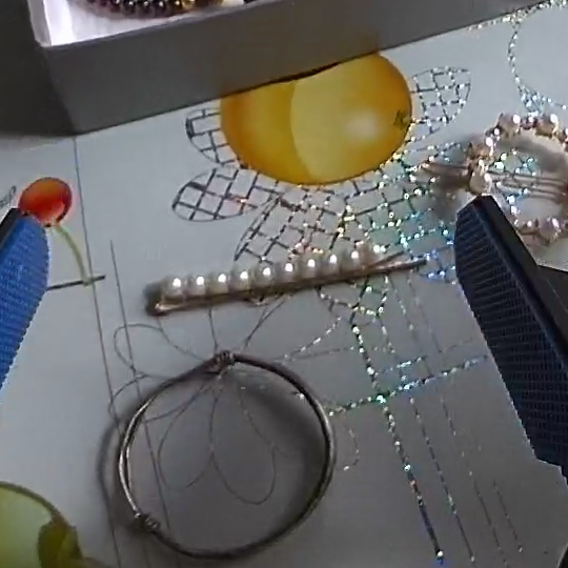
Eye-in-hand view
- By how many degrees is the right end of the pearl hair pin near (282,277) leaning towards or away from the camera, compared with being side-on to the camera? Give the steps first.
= Ends: right (418,248); left (145,298)
Axis, left to right (right, down, forward): (0.98, -0.18, 0.03)
Result: 2 degrees away from the camera.
